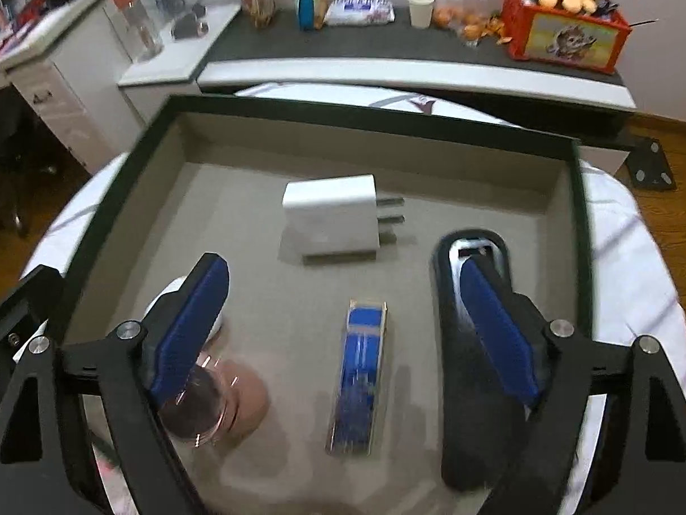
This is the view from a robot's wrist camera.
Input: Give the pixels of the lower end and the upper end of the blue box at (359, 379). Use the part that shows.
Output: (348, 455) and (369, 301)
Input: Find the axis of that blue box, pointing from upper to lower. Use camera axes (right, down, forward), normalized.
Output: [-0.14, 0.93, -0.34]
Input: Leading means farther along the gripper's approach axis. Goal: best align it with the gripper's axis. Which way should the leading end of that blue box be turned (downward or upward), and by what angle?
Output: Turn it 41° downward
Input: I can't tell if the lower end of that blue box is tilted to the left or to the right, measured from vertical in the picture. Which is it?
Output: To the left
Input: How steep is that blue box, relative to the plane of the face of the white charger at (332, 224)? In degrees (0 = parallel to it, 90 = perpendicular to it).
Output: 59°
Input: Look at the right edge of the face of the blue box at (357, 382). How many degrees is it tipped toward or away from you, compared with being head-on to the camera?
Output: 3° toward me
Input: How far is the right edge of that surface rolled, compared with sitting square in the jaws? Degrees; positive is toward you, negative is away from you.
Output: 5
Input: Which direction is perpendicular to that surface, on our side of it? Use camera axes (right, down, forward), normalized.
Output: [-0.09, -0.35, -0.93]
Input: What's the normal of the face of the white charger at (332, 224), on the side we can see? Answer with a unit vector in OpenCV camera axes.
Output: [-0.05, 0.63, -0.77]
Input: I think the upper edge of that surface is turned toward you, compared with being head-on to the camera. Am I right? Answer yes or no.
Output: Yes
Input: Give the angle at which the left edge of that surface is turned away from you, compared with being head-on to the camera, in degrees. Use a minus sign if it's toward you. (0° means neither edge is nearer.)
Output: 6
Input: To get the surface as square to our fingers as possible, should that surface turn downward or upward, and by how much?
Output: Turn it 10° upward
